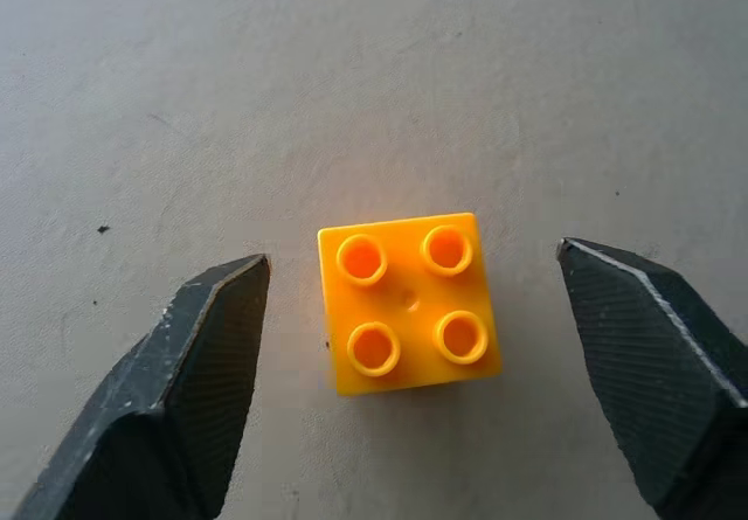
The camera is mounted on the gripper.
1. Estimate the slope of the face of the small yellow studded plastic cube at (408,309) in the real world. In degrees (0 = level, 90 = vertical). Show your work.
Normal (right, down, forward): (0.05, -0.21, -0.98)
Up: (0.03, -0.25, -0.97)
Result: 2°.
